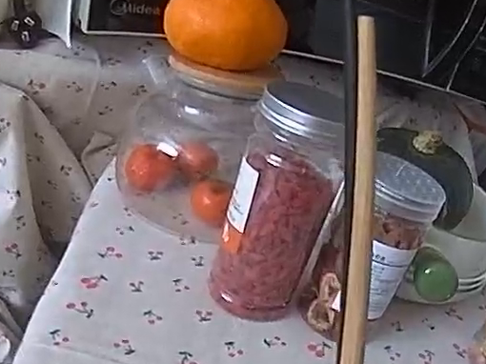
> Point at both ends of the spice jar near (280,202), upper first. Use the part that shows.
(312,87) and (245,317)
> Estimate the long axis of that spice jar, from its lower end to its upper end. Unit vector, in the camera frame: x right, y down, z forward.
(0.22, -0.89, -0.41)
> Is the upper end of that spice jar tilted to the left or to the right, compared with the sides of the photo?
to the right
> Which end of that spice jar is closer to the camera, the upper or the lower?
the upper end
